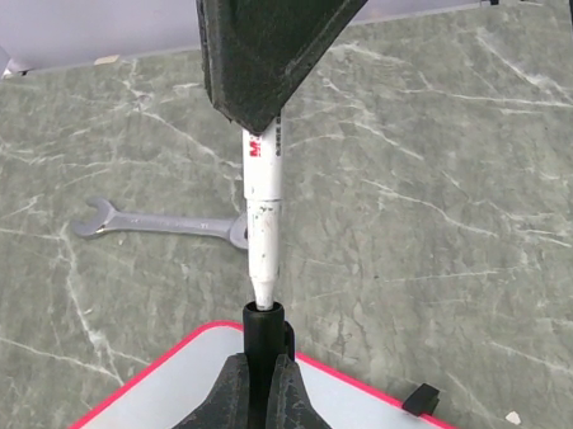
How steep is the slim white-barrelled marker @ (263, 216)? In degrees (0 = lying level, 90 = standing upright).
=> 46°
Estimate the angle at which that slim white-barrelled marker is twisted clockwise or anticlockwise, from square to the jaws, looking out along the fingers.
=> 0°
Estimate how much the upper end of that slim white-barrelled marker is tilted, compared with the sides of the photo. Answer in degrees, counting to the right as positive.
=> -1
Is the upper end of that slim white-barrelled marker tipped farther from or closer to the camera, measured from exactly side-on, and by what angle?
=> 14° closer to the camera
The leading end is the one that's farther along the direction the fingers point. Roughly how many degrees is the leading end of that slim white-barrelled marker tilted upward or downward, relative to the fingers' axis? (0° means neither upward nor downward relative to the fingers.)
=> 62° upward
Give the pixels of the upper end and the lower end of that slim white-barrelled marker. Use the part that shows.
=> (261, 117) and (264, 310)
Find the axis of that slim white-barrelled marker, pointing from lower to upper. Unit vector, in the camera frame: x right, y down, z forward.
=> (0.00, -0.97, -0.23)
